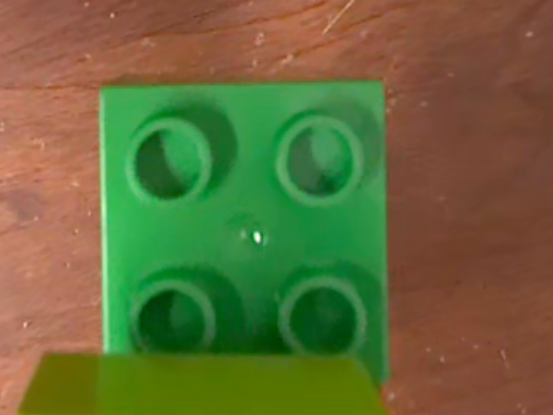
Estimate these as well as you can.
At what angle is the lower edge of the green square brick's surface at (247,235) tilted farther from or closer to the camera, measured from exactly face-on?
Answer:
3° farther
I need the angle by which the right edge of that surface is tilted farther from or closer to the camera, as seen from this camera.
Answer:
7° farther
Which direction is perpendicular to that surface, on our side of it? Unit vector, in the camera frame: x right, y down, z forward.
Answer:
x=0.16, y=0.04, z=-0.99
